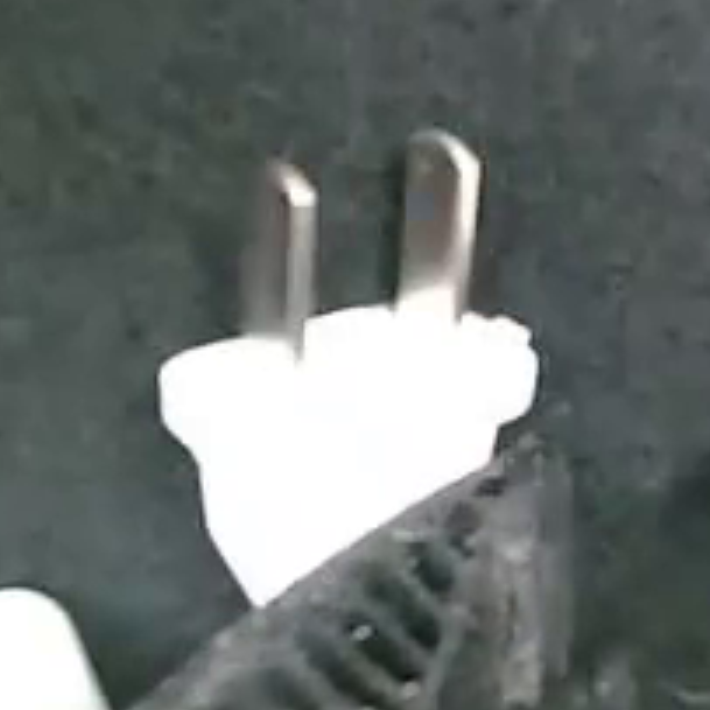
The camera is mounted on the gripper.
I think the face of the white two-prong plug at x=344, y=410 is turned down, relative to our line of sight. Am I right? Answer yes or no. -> Yes.
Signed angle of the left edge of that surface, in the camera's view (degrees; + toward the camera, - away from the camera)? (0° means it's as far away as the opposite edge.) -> 1
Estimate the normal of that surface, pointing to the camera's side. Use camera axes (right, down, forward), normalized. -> x=0.03, y=0.36, z=-0.93
